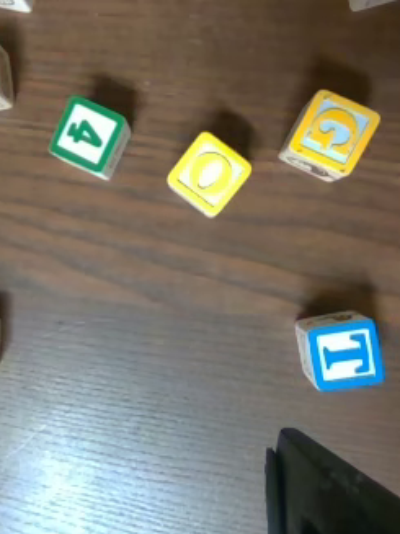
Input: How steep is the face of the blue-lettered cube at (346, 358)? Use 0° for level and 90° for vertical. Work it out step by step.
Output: Normal (right, down, forward): [0.02, 0.04, -1.00]
Up: [0.02, 0.05, -1.00]
Result: 1°
